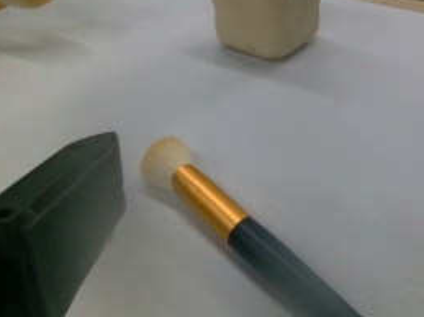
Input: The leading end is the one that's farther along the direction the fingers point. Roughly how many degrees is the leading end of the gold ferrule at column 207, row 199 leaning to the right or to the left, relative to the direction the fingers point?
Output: Left by 46 degrees
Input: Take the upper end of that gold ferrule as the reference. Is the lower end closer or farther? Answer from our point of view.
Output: Closer
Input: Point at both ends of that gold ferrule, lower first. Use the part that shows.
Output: column 236, row 228 and column 178, row 169
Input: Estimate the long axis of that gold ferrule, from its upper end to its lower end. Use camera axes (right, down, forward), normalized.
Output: (0.61, 0.56, -0.56)
